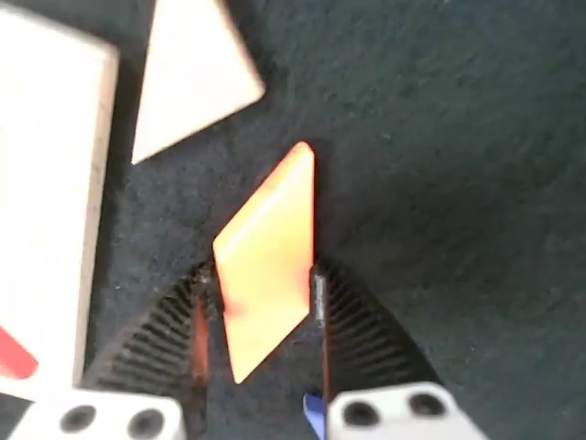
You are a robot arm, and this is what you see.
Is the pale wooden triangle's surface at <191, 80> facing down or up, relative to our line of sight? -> down
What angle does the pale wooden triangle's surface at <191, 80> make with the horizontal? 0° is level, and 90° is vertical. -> 1 degree
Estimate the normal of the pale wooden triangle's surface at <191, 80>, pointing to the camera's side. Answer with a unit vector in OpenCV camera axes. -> x=-0.02, y=0.49, z=-0.87
